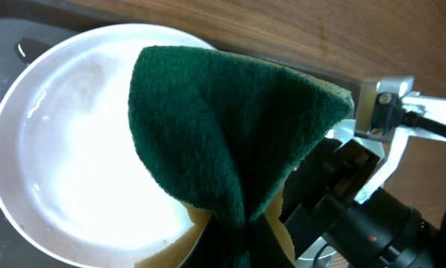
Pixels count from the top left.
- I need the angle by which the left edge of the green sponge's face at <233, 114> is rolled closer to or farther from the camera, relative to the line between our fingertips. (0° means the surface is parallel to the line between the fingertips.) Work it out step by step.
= Normal (right, down, forward): (-0.12, -0.02, -0.99)
Line between the fingertips: (1.00, 0.01, -0.06)
Result: farther by 3°
